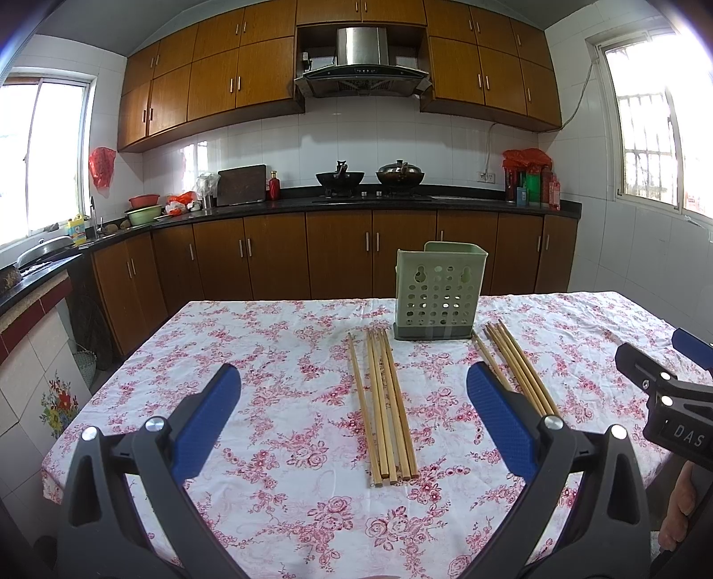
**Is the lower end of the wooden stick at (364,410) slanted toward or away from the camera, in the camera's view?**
Toward

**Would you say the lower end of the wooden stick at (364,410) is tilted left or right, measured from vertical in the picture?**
Right

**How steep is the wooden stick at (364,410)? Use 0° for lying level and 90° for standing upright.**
1°

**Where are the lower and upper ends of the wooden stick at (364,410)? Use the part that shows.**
(379,486) and (349,333)

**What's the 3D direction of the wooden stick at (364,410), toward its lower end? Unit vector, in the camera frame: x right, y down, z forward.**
(0.12, 0.36, -0.93)

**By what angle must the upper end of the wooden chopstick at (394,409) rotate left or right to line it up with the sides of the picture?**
Turn it 10° right

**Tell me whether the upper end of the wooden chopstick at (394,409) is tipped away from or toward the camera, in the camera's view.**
Away

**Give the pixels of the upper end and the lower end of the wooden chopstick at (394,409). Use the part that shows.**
(381,338) and (407,480)

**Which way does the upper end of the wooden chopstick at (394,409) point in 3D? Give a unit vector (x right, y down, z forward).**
(-0.02, -0.37, 0.93)

